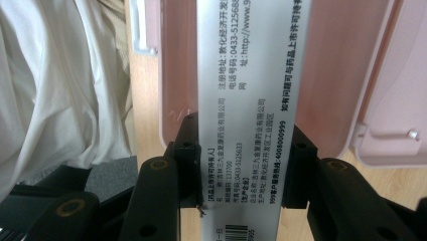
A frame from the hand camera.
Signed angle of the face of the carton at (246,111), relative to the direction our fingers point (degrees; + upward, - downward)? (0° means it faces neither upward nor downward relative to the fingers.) -4
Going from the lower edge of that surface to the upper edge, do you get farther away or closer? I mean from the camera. closer
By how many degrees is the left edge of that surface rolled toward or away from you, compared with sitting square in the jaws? 3° away from me
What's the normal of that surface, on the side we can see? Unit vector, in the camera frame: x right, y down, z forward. x=-0.04, y=0.37, z=-0.93
